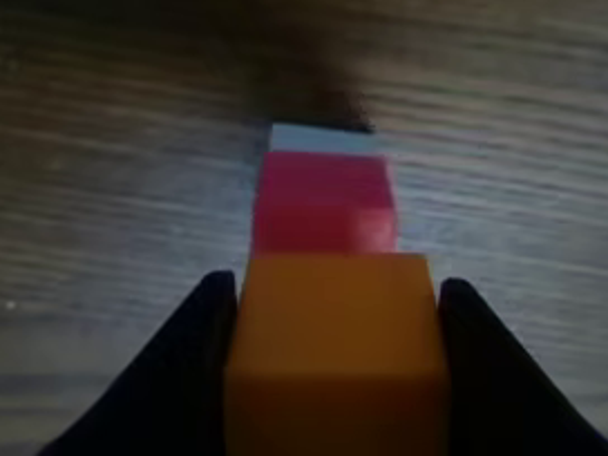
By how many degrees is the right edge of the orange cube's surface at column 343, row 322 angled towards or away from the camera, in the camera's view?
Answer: 4 degrees away from the camera
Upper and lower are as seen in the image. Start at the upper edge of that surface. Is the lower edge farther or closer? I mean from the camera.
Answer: closer
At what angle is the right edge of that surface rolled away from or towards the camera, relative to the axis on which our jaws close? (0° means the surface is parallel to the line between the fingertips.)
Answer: 2 degrees away from the camera
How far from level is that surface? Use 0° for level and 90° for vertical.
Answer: 83 degrees
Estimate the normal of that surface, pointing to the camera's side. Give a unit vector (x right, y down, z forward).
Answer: (0.02, -0.84, -0.54)
